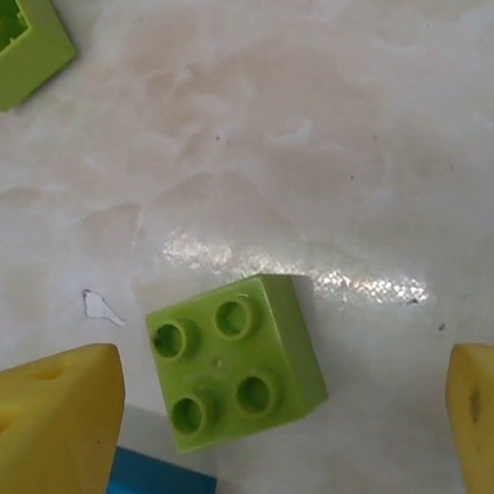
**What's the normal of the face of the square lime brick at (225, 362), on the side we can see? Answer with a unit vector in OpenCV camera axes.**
[-0.35, -0.07, -0.94]

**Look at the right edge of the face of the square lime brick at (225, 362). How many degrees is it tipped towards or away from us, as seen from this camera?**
towards by 22 deg

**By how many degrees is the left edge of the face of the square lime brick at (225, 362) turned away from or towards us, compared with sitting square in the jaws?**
away by 17 deg

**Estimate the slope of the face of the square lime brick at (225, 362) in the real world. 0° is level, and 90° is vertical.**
2 deg

